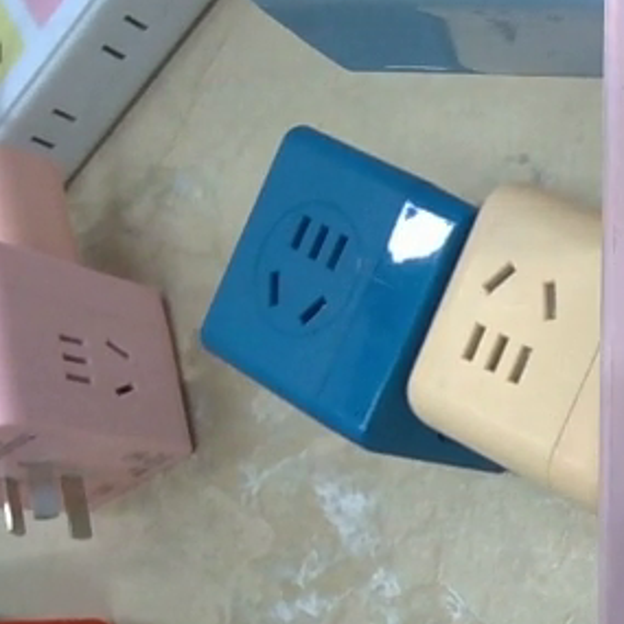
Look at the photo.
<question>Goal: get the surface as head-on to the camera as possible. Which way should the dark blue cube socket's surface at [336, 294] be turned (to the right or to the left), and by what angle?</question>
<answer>turn it 43 degrees right</answer>
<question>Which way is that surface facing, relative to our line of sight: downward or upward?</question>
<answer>up</answer>
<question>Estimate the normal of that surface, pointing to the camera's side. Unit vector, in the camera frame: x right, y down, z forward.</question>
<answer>(-0.68, -0.22, -0.70)</answer>
